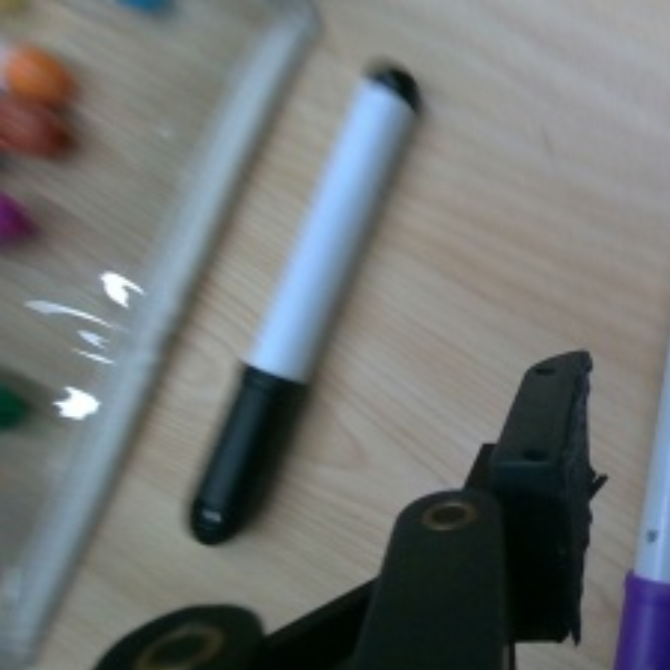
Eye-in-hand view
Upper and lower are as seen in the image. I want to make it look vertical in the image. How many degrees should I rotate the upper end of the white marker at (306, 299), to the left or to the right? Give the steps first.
Ends: upper (398, 69); lower (210, 544)
Result: Turn it 22° to the left.
